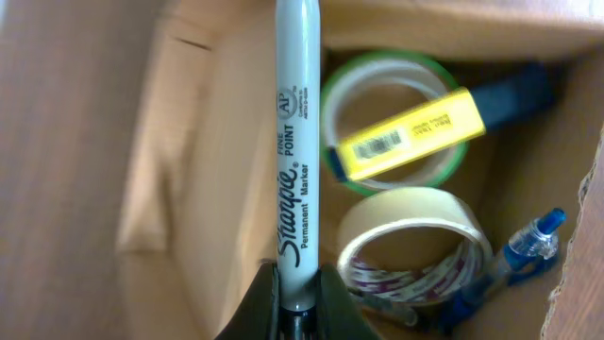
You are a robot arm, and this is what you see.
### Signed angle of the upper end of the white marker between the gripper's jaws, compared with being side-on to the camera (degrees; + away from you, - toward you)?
-7

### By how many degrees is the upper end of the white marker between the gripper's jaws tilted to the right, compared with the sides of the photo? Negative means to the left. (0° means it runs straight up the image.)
0

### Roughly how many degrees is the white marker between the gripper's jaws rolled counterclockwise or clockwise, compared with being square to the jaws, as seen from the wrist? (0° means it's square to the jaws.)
0°

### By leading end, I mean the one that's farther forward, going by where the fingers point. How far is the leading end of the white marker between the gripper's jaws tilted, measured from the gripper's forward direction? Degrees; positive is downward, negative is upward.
-72

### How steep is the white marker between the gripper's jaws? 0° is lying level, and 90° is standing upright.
4°

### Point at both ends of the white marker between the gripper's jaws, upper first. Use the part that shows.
<299, 0> and <297, 314>

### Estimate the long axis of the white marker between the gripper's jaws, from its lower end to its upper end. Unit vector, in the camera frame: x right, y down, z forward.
(0.01, -0.99, -0.13)

